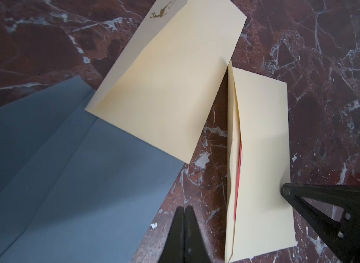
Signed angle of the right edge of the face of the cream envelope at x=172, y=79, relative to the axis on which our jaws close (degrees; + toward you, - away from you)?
-22
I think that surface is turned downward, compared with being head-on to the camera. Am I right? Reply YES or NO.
NO
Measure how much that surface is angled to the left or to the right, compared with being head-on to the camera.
Right by 19 deg.
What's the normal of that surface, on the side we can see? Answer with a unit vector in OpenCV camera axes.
[0.33, -0.11, -0.94]
